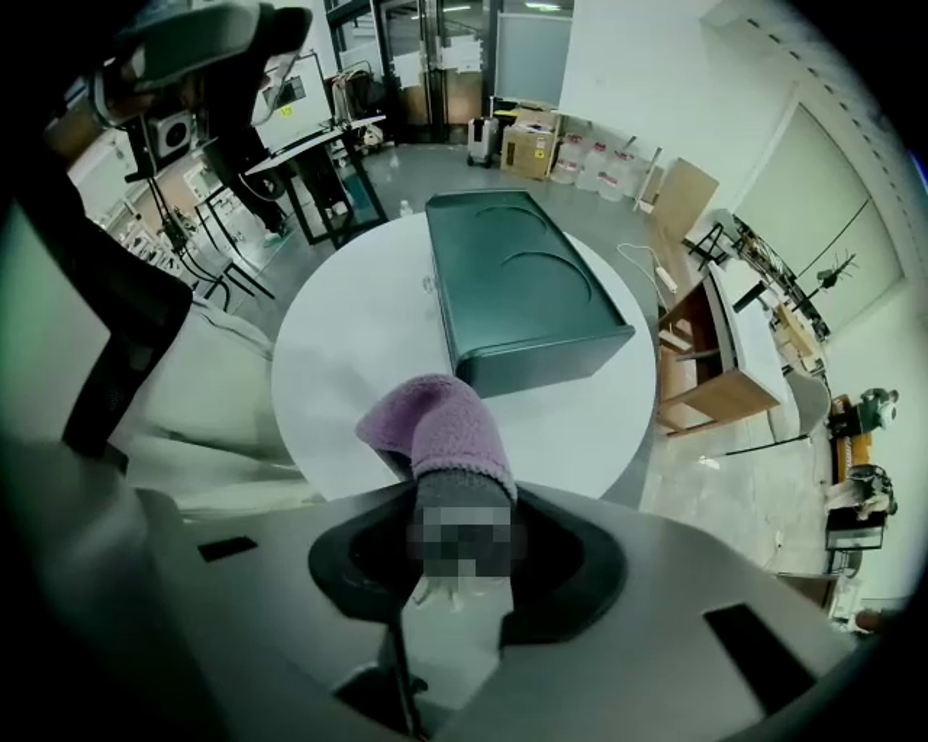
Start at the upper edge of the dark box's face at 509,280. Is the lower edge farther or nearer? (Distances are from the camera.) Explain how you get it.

Normal (right, down, forward): (-0.02, -0.42, -0.91)
Result: nearer

